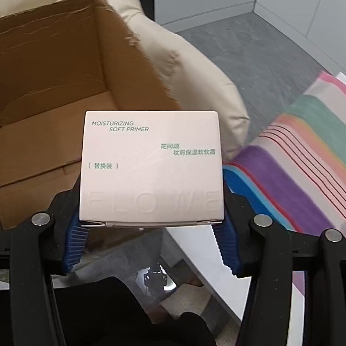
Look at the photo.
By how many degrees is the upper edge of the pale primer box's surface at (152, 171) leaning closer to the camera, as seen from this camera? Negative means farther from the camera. -6
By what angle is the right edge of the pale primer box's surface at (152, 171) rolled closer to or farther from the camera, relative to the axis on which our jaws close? Closer to the camera by 1°.
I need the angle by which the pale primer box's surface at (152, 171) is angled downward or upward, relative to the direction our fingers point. Upward by 35°.
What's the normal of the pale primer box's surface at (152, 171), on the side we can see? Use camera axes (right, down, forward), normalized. x=0.08, y=-0.09, z=-0.99
